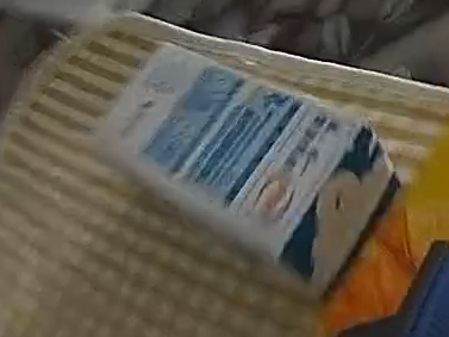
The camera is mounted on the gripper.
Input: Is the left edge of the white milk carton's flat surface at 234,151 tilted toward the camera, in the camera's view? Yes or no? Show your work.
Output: Normal (right, down, forward): x=-0.50, y=-0.52, z=-0.69
Result: No
